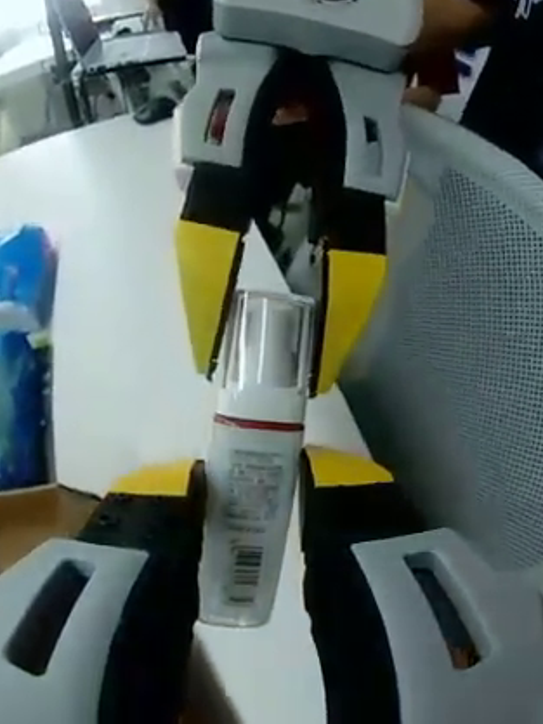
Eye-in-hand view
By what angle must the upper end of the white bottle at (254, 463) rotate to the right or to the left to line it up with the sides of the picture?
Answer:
turn it 8° left
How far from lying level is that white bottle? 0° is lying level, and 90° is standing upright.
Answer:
26°
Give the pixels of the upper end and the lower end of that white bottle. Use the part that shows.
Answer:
(274, 292) and (229, 627)
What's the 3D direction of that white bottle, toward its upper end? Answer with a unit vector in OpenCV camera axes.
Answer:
(0.11, -0.99, 0.05)
